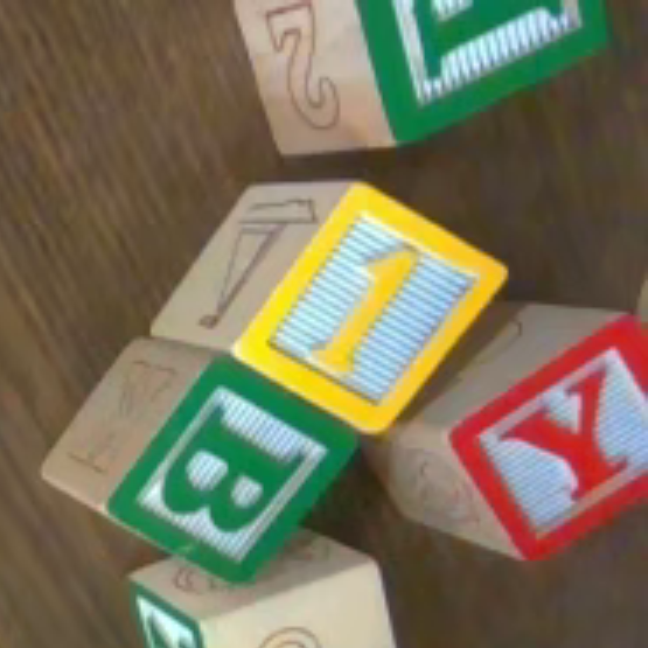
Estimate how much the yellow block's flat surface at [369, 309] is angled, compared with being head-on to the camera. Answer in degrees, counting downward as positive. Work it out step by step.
Normal (right, down, forward): x=0.51, y=0.11, z=-0.85
Result: 7
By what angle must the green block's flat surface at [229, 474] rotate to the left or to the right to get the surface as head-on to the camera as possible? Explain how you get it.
Normal (right, down, forward): x=0.48, y=0.12, z=-0.87
Result: turn it to the left by 26 degrees
